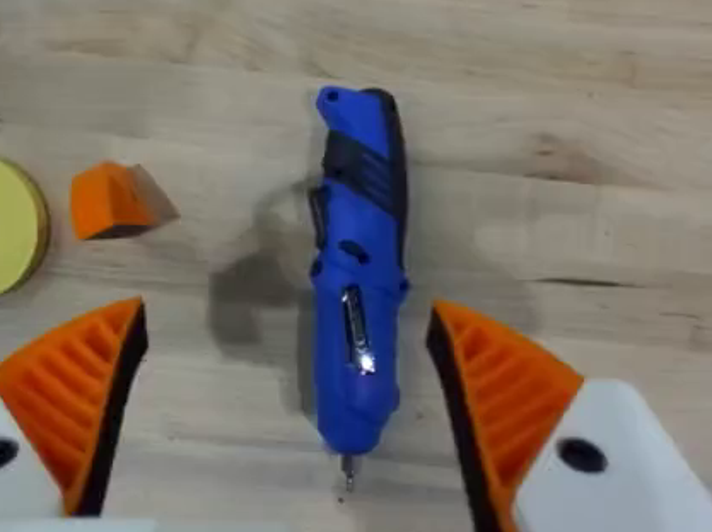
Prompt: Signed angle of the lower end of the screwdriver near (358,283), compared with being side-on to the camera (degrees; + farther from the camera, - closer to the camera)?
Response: 3

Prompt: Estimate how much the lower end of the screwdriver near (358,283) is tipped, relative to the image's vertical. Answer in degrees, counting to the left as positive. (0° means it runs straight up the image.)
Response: 4

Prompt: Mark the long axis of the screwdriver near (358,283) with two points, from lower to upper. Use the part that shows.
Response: (346,481) and (371,86)

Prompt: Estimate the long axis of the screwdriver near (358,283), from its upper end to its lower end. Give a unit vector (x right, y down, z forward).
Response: x=-0.06, y=1.00, z=0.02

